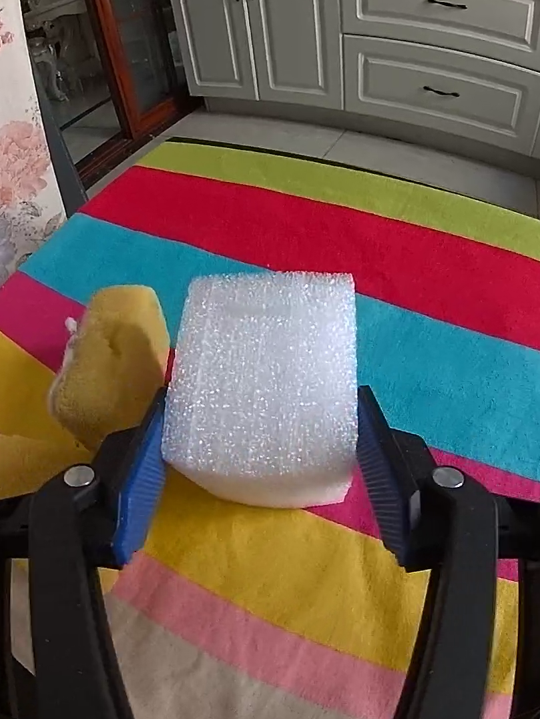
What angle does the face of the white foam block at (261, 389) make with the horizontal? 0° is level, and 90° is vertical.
9 degrees
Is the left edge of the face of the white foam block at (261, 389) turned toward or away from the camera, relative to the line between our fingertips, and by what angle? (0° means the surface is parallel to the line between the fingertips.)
7 degrees away
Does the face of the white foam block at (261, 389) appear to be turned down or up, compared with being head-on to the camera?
up
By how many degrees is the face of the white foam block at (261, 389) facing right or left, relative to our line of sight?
7 degrees left
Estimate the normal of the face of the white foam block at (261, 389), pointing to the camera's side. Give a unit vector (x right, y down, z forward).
x=-0.10, y=-0.39, z=-0.91
